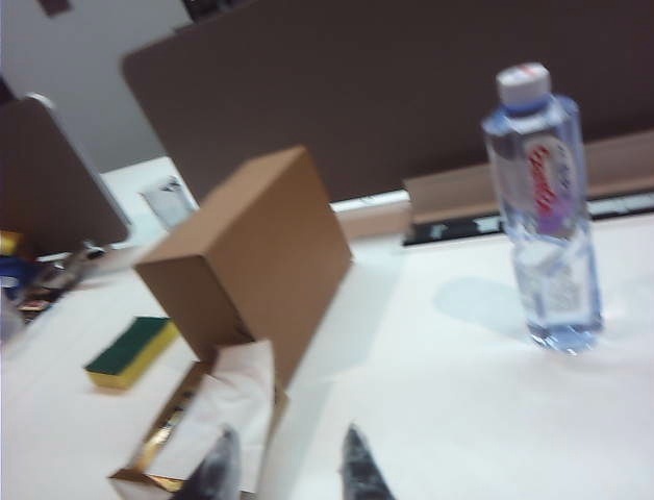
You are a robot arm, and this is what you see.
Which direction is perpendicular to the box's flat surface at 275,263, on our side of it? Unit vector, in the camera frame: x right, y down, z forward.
[0.86, -0.12, -0.50]
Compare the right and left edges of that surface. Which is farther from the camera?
right
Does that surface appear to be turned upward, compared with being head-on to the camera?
yes
